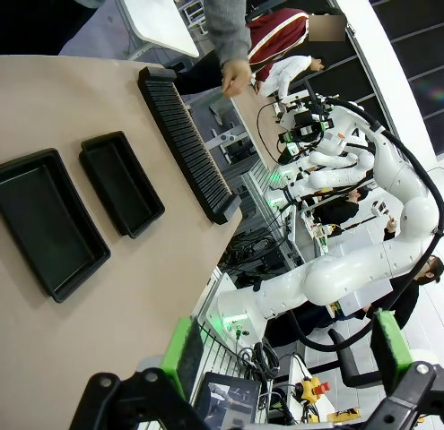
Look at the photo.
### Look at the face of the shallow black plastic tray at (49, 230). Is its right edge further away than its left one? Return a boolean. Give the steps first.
Normal (right, down, forward): x=0.84, y=-0.37, z=-0.40
Result: true

